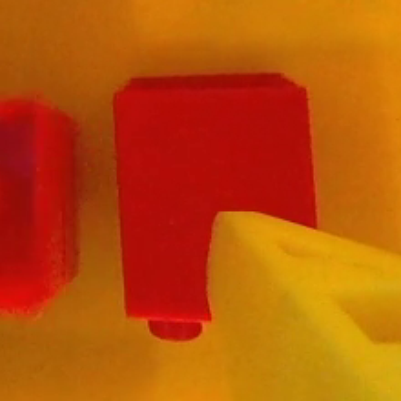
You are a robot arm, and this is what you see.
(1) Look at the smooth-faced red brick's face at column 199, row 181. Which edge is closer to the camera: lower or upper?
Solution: the upper edge
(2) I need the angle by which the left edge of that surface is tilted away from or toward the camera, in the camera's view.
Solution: 3 deg toward the camera
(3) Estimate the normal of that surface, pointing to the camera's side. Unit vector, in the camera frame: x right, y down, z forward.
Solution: [0.06, 0.24, -0.97]
